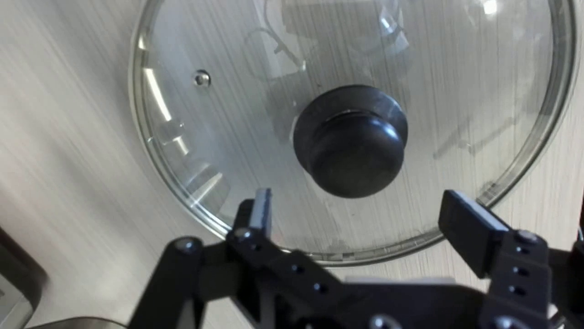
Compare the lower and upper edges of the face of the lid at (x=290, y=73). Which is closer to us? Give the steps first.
Normal (right, down, forward): (-0.03, 0.52, -0.85)
Result: the upper edge
